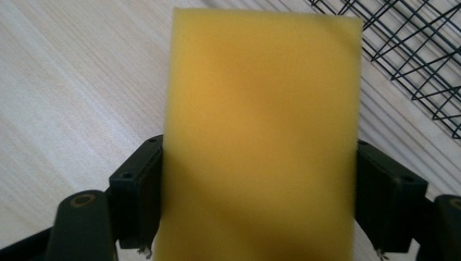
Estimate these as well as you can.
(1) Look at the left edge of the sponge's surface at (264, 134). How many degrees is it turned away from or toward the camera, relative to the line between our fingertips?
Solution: 1° away from the camera.
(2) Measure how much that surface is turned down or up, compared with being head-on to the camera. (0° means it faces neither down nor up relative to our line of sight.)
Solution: 0°.
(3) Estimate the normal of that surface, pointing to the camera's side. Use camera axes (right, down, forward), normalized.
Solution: (0.00, -0.01, -1.00)
